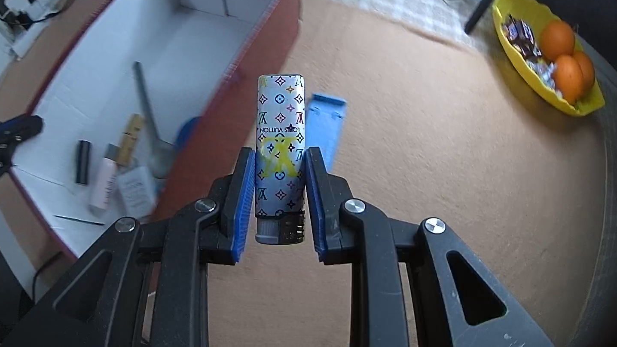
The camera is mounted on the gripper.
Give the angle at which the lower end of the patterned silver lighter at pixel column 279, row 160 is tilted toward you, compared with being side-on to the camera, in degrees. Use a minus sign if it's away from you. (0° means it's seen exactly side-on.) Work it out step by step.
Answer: Ends: lower column 280, row 245; upper column 279, row 74
Axis, upper to lower (right, down, forward): [0.03, 1.00, -0.04]
Result: 6
